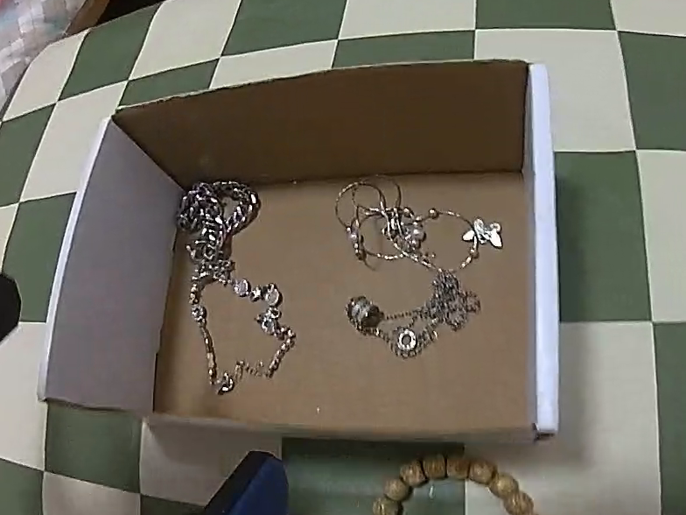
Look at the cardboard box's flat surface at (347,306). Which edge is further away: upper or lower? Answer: upper
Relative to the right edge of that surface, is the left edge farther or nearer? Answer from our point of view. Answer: farther
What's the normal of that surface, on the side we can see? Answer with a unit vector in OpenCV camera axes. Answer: (-0.29, -0.34, -0.89)
